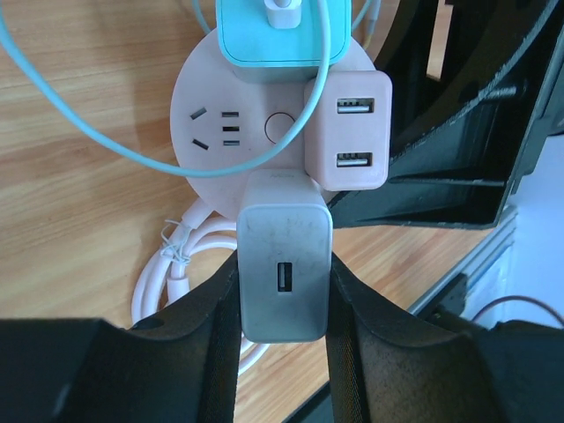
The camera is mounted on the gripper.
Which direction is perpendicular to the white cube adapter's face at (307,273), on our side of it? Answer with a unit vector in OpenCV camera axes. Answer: [0.00, 0.28, -0.96]
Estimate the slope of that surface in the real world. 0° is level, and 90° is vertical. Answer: 39°
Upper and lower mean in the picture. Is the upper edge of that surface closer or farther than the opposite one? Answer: Closer
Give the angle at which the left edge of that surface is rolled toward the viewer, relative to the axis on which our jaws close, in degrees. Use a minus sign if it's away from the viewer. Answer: 1
